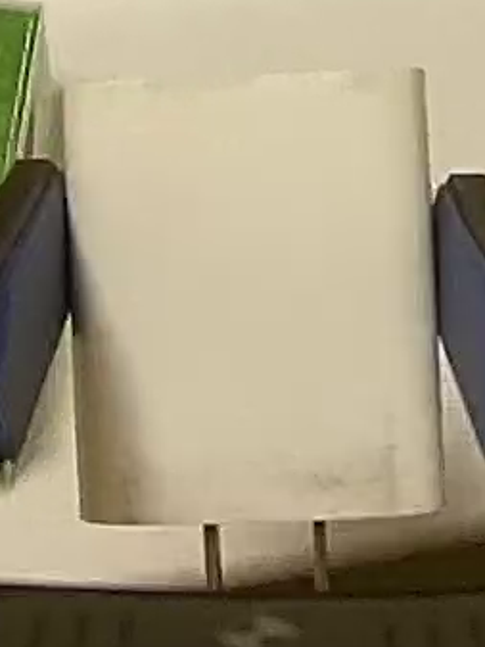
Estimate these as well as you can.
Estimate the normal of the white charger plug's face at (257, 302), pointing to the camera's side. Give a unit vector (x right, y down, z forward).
x=-0.08, y=0.00, z=-1.00
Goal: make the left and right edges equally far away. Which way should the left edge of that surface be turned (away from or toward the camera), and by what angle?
Turn it toward the camera by 4 degrees
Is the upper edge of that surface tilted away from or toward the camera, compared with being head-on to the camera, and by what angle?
Away by 1 degree
